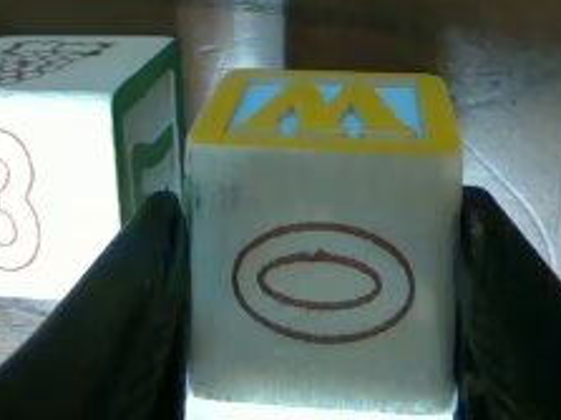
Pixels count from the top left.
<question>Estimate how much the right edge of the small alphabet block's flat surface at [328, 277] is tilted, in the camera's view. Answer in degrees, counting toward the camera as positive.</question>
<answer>1</answer>
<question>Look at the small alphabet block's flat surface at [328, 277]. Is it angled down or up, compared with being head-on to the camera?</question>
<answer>down</answer>
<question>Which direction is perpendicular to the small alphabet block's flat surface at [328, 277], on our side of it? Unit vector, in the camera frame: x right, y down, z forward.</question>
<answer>[-0.07, 0.30, -0.95]</answer>
